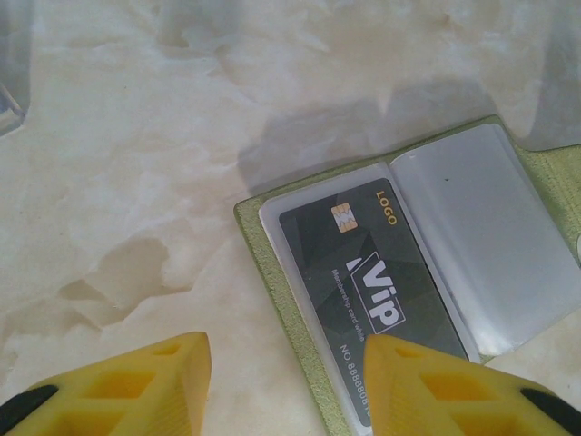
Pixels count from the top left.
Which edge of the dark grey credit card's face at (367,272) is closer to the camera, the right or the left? Left
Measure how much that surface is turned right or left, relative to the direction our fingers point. Right by 17 degrees
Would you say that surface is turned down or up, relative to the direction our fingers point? Up
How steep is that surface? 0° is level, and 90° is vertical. 1 degree
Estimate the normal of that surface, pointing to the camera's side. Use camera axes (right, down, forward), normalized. x=0.24, y=-0.23, z=-0.94
